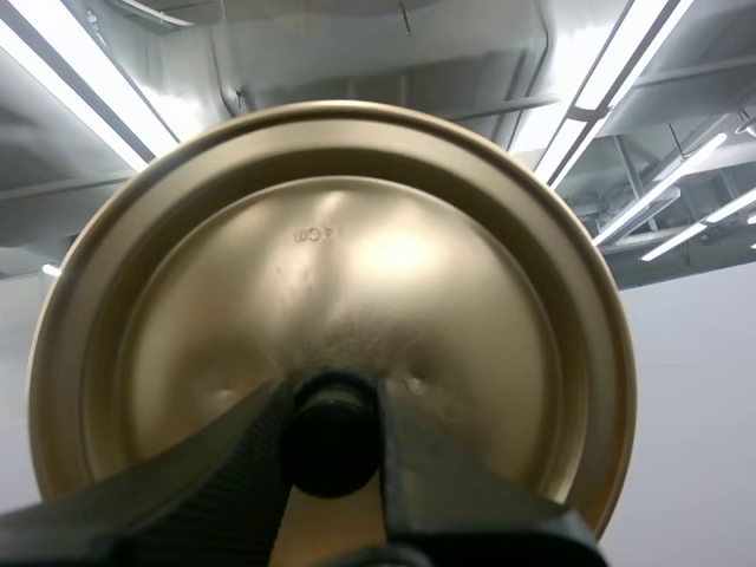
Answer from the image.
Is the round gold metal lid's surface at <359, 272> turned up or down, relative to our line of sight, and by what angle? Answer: 3 degrees up
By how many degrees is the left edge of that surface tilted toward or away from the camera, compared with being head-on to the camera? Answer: 3 degrees away
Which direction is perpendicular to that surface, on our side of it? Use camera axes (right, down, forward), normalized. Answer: x=-0.01, y=-0.03, z=-1.00
